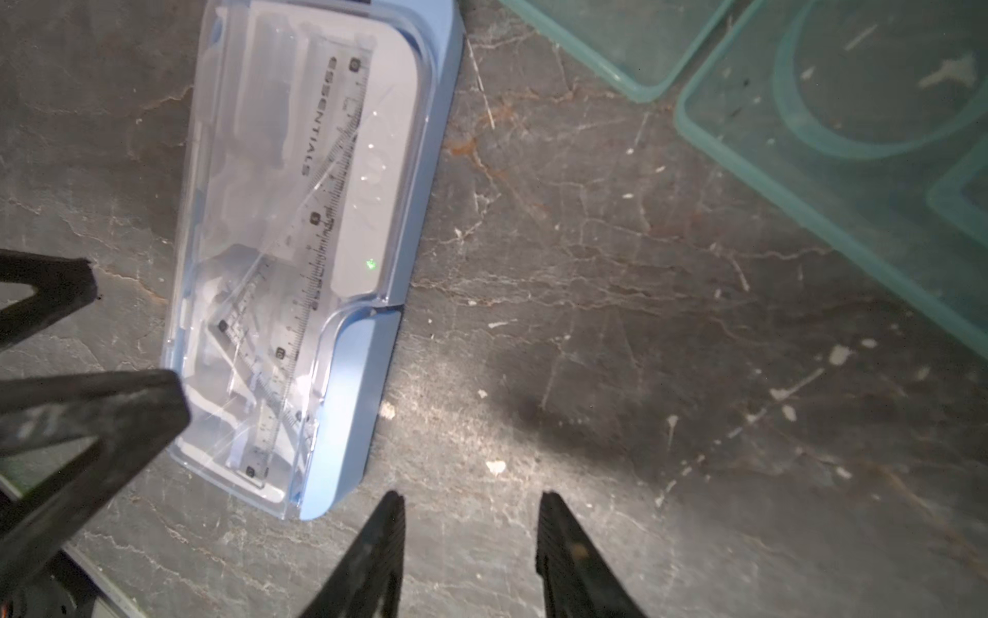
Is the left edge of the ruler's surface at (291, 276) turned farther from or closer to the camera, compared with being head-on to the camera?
Farther

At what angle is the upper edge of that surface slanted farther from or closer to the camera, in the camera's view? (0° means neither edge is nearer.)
4 degrees closer

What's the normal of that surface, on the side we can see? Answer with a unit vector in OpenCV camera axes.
x=-0.30, y=0.11, z=-0.95

